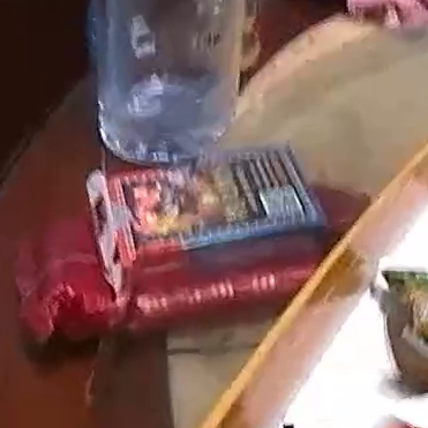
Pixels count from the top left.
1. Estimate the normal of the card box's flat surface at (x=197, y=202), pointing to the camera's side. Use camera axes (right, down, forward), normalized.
(-0.06, -0.79, -0.61)
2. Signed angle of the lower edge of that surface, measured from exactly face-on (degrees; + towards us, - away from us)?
54
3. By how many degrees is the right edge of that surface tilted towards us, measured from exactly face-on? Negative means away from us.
7
